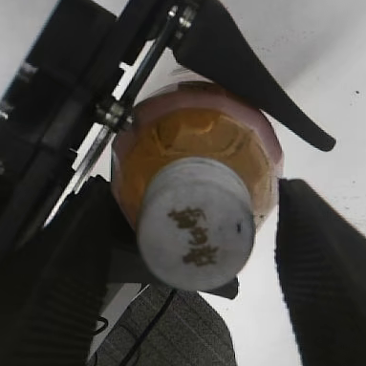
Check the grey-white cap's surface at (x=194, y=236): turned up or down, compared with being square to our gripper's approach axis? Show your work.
Normal (right, down, forward): x=-0.07, y=0.24, z=-0.97
Fingers: x=0.00, y=-0.53, z=0.85
Result: Up
